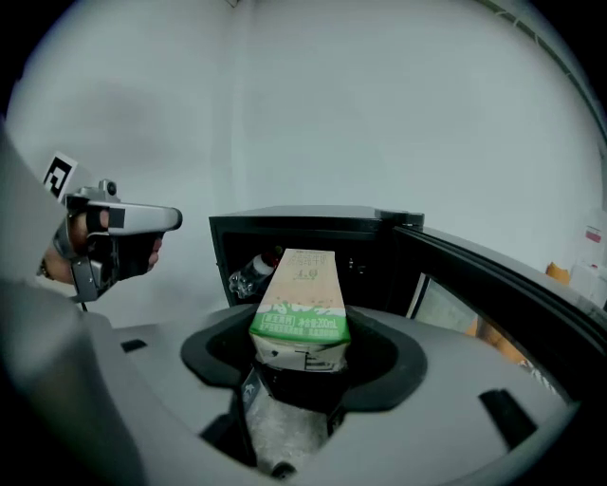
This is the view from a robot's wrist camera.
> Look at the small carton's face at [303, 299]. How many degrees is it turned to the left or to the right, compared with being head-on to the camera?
right by 4°
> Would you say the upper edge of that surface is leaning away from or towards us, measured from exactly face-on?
away
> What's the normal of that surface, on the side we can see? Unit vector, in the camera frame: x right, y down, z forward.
[0.05, -0.90, -0.43]
